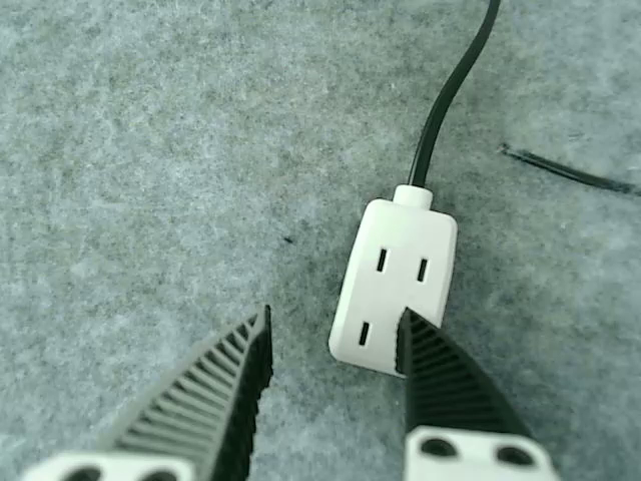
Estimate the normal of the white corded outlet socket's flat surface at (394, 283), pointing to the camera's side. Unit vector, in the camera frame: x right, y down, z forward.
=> (-0.14, -0.06, -0.99)
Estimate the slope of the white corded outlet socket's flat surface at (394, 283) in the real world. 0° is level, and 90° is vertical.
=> 5 degrees
